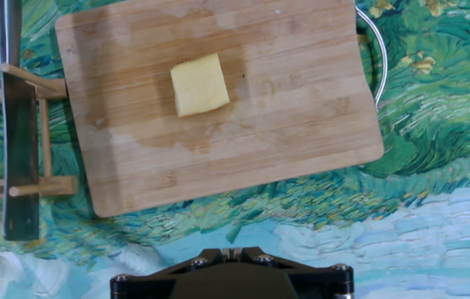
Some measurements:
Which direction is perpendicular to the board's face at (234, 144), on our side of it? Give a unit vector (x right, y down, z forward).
[-0.03, -0.01, -1.00]
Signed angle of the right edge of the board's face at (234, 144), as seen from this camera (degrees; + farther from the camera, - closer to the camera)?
-2
